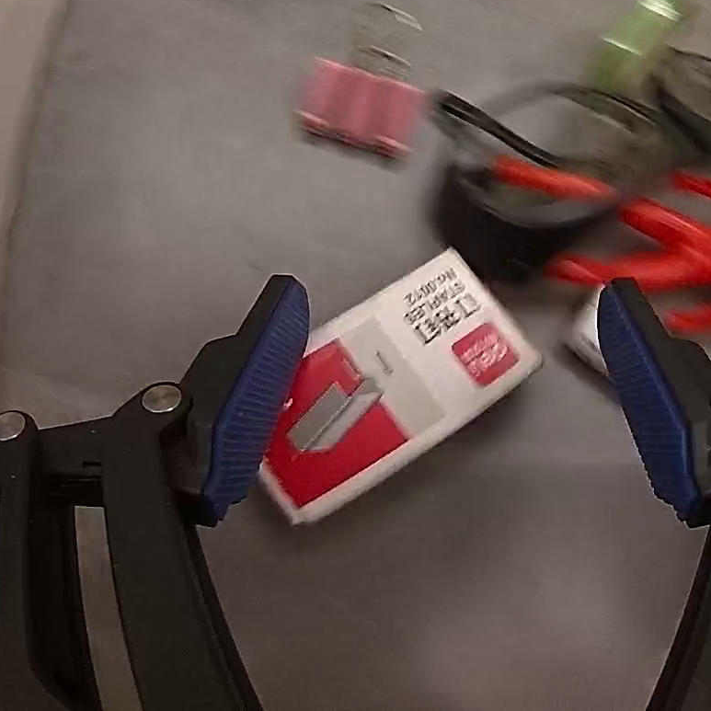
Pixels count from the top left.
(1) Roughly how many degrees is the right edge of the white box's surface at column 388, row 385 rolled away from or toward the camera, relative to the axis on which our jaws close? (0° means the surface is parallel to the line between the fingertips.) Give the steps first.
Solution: Normal (right, down, forward): x=0.01, y=-0.15, z=-0.99
Line between the fingertips: x=0.99, y=0.03, z=-0.16
Result: away by 9°
